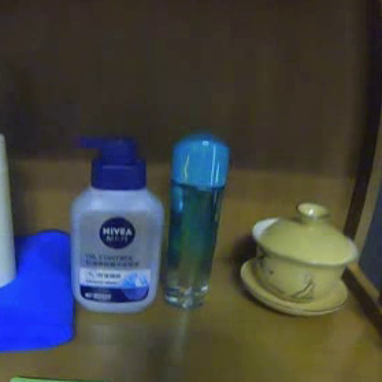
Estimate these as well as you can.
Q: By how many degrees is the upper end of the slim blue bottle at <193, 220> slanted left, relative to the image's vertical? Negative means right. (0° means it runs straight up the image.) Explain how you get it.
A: Ends: upper <201, 134>; lower <180, 307>
Result: -7
